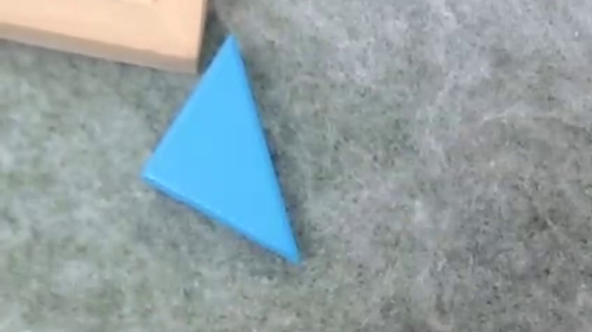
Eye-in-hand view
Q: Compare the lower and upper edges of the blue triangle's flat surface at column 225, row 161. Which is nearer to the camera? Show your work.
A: Normal (right, down, forward): (0.11, -0.20, -0.97)
Result: Lower
